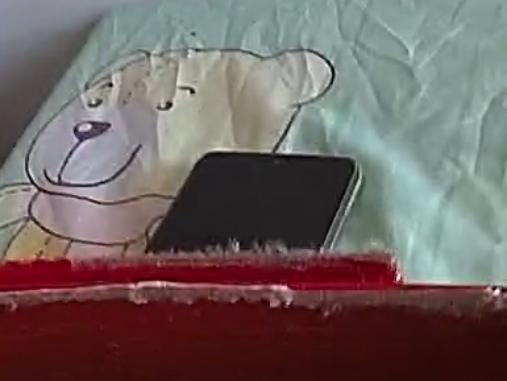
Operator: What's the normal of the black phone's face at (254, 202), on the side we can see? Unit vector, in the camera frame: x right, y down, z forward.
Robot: (-0.23, -0.77, -0.60)
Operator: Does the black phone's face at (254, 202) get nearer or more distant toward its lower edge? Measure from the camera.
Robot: Nearer.
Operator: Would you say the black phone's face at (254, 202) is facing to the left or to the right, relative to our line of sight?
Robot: Left.
